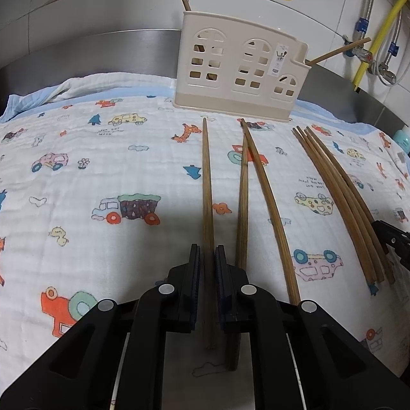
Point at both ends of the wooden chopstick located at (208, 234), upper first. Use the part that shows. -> (204, 117) and (211, 349)
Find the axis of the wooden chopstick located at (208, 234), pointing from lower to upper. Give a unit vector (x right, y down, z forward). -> x=-0.02, y=-0.80, z=0.60
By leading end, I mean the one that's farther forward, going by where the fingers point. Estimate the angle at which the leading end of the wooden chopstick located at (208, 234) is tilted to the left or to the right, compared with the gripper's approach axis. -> 1° left
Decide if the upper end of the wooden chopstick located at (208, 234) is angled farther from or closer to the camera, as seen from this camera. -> Farther
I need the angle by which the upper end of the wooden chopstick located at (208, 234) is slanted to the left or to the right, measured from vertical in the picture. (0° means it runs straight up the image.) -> 2° left
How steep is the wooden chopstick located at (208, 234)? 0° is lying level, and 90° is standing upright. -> 0°
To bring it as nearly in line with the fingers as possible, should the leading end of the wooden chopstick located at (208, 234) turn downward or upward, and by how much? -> Turn it 36° down
